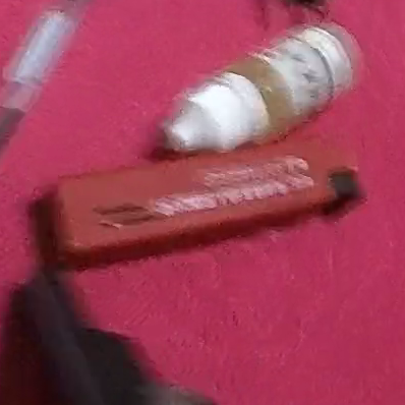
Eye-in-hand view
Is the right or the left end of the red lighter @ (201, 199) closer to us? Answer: The left end.
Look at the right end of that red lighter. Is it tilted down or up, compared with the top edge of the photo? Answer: Up.
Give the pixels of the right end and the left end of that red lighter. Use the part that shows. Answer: (358, 160) and (42, 232)
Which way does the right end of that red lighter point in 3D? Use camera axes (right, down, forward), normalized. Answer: x=0.87, y=-0.18, z=0.47
